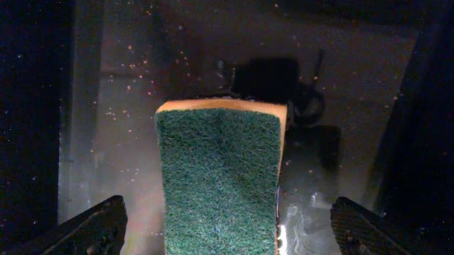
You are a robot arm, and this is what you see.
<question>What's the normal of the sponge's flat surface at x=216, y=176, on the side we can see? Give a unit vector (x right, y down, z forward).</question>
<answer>(-0.11, 0.19, -0.98)</answer>
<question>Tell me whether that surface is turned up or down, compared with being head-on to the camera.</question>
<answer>down</answer>
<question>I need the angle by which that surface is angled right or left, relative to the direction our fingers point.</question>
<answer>6° left</answer>
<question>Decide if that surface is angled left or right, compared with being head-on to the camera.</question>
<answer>left</answer>
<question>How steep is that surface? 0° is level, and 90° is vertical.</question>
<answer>2°</answer>
